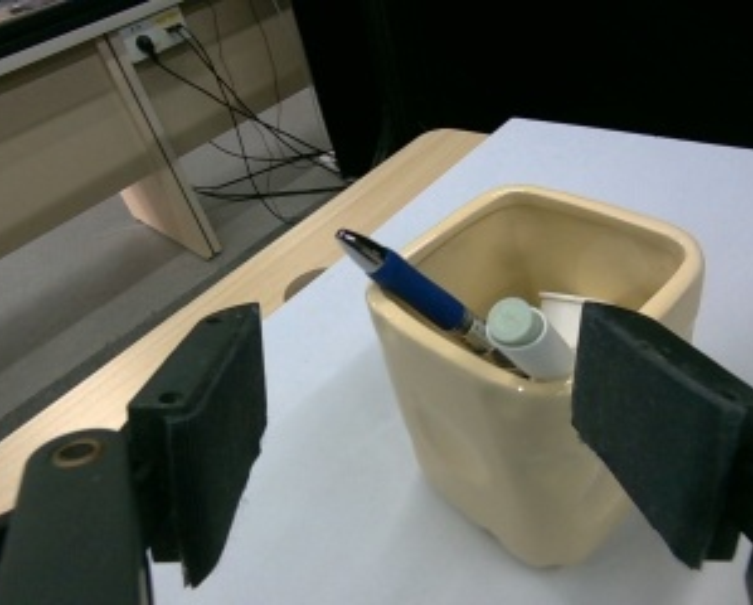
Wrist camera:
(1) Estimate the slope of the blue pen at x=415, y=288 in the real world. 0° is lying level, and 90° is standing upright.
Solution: 52°
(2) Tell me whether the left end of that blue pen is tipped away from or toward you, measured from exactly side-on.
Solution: toward
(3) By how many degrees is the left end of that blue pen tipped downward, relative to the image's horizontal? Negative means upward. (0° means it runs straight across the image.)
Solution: -36
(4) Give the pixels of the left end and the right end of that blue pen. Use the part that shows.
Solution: x=337, y=232 and x=494, y=345
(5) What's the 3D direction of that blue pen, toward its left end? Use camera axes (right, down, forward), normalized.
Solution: (-0.77, -0.53, -0.35)
